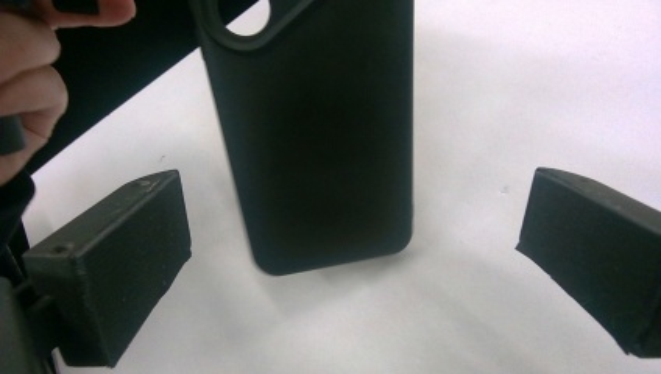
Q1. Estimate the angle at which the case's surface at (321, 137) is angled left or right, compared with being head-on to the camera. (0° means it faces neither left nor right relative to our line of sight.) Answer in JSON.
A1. {"direction": "right", "degrees": 6}

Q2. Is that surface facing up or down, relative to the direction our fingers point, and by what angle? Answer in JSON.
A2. {"direction": "down", "degrees": 7}

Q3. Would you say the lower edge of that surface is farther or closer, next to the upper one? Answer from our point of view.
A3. Farther

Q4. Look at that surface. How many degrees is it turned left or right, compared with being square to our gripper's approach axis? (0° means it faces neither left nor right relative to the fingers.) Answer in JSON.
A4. {"direction": "right", "degrees": 6}

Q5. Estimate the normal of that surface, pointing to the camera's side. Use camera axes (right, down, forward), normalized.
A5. (0.12, 0.42, -0.90)

